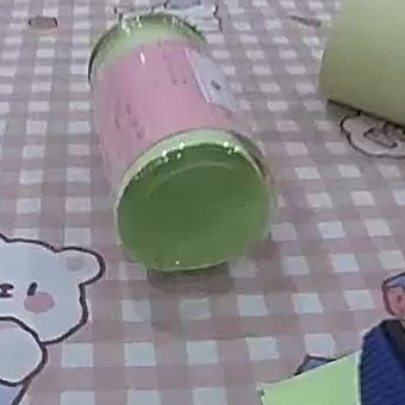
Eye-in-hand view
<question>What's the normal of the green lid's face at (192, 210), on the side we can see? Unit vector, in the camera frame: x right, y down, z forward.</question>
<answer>x=0.21, y=0.53, z=-0.82</answer>
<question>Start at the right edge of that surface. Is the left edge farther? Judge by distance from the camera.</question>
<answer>No</answer>
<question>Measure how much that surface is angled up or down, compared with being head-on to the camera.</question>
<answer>33 degrees down</answer>
